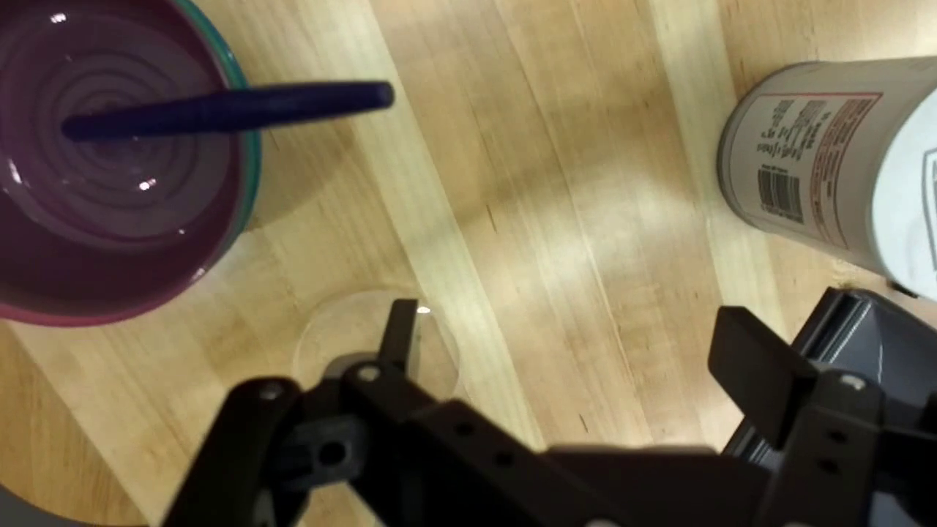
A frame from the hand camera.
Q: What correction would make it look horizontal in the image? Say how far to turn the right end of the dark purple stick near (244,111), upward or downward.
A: turn it downward by 7°
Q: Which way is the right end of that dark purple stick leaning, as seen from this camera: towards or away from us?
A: towards us
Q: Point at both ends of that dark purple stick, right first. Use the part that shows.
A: (394,92) and (63,132)
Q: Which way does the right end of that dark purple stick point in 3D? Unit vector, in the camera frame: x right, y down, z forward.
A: x=0.87, y=0.06, z=-0.49
